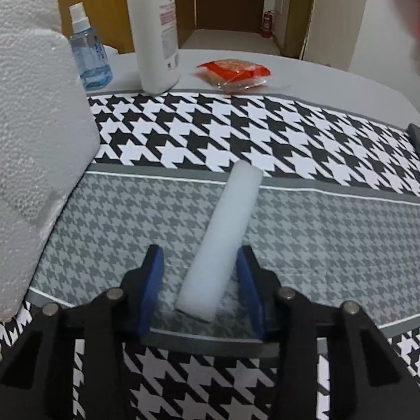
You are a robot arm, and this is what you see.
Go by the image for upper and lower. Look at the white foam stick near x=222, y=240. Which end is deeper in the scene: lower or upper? Upper.
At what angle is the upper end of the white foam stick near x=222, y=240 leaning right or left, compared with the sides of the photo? Right by 20°.
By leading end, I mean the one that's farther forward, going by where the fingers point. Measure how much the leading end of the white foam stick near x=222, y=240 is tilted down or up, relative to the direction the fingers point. Up by 41°.
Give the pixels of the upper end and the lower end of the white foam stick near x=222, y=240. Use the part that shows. x=249, y=162 and x=192, y=316
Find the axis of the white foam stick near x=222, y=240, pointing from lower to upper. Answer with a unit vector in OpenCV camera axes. (0.34, -0.81, 0.49)
